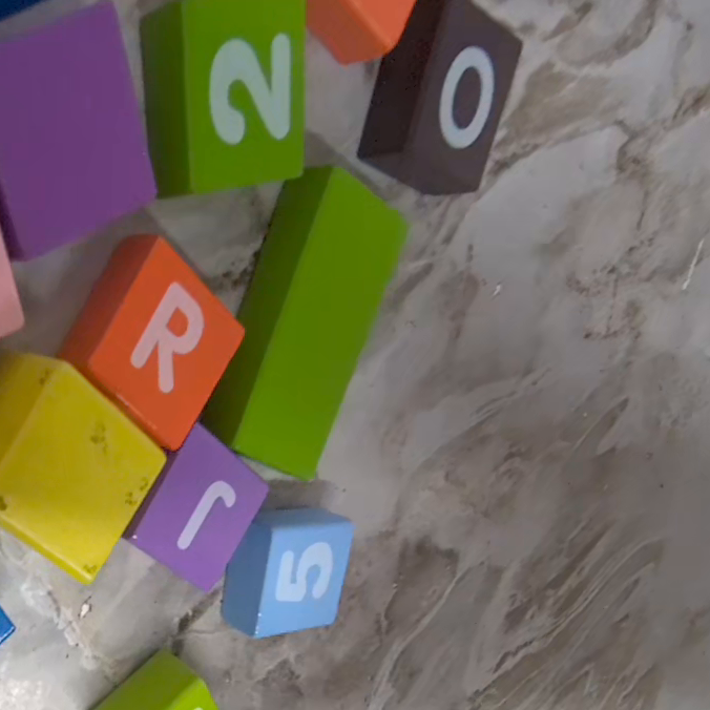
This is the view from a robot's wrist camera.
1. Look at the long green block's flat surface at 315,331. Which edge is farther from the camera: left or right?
The right edge.
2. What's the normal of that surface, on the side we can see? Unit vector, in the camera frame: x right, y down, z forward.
[0.73, 0.13, -0.67]
